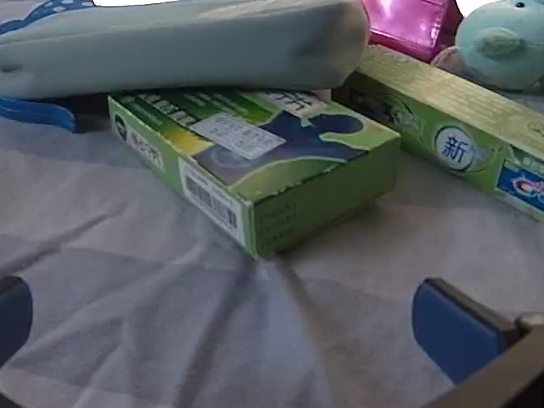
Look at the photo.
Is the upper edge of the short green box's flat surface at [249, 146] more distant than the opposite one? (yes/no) yes
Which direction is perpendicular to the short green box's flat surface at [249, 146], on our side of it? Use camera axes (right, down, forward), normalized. [-0.04, -0.79, -0.61]
